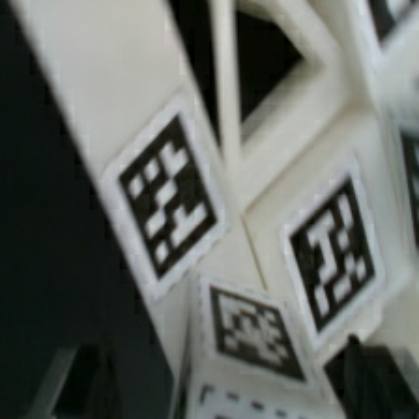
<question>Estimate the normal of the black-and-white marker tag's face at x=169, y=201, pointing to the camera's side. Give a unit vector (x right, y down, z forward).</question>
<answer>(0.08, 0.26, -0.96)</answer>
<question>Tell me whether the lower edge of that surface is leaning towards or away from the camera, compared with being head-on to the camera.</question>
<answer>away from the camera</answer>
